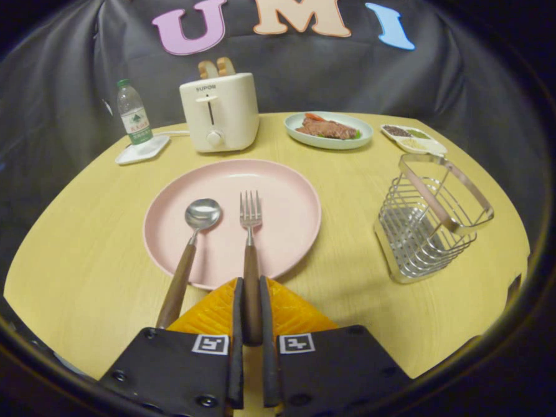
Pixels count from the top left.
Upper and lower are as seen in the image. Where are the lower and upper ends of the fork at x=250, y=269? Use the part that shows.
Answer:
x=253, y=346 and x=249, y=191
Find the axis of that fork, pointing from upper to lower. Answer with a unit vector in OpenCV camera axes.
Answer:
(0.14, 0.41, -0.90)
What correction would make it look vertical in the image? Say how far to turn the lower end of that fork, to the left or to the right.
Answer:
turn it left by 2°
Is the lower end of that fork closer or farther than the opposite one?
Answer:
closer
